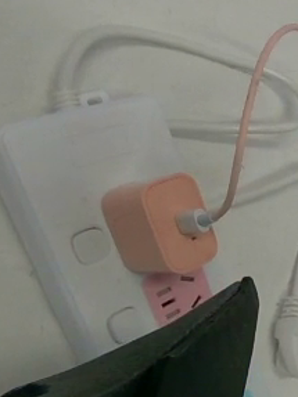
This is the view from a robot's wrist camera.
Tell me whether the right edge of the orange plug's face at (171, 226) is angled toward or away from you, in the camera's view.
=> away from me
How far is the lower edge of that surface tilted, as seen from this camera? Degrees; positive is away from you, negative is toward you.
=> -3
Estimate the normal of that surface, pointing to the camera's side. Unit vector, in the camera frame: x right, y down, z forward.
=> x=0.42, y=-0.08, z=-0.90
